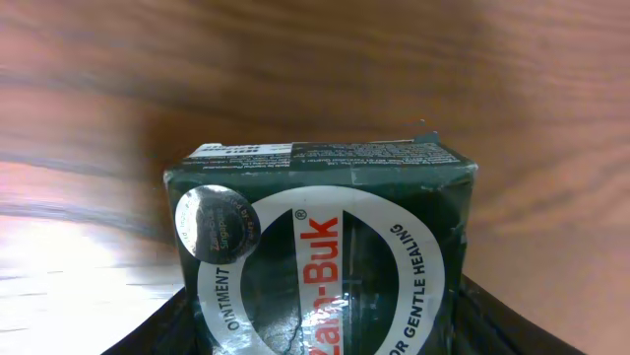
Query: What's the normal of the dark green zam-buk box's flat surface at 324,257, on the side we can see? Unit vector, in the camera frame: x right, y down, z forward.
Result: [0.03, 0.28, -0.96]
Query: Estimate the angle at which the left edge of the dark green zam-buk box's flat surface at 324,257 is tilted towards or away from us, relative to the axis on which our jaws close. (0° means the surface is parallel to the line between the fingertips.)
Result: Towards by 1°
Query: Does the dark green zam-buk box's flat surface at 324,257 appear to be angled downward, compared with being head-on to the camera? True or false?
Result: True
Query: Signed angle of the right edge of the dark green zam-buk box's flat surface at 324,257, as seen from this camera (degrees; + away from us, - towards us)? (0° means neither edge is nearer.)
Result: 3
